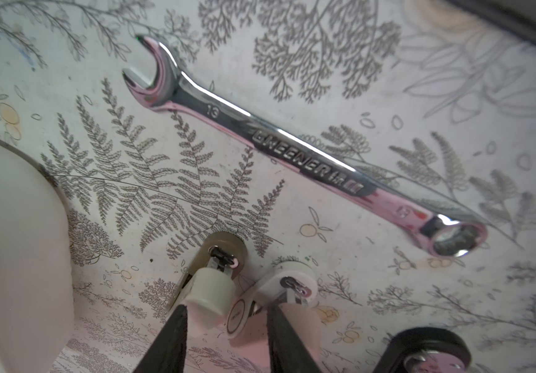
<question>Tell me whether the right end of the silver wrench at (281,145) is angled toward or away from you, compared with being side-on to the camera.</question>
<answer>away from me</answer>
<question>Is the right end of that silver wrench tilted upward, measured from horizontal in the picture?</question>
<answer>no</answer>
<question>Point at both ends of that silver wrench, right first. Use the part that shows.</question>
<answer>(474,251) and (125,61)</answer>
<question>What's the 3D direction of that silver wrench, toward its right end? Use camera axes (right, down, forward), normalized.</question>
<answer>x=0.88, y=0.46, z=0.14</answer>
